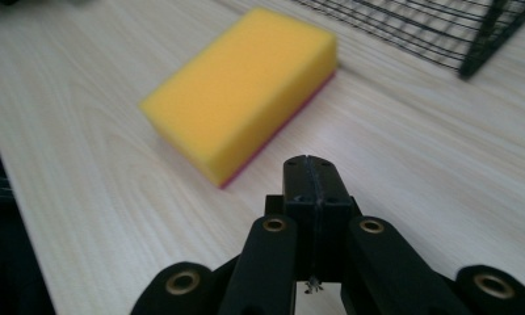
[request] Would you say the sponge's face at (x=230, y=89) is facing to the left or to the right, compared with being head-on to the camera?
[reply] to the left
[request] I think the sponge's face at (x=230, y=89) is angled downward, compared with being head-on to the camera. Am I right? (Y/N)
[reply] N
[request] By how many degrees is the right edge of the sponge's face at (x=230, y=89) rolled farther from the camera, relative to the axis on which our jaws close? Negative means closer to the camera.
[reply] -10
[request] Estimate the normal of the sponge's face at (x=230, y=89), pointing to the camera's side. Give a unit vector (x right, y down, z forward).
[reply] x=-0.21, y=-0.47, z=-0.86
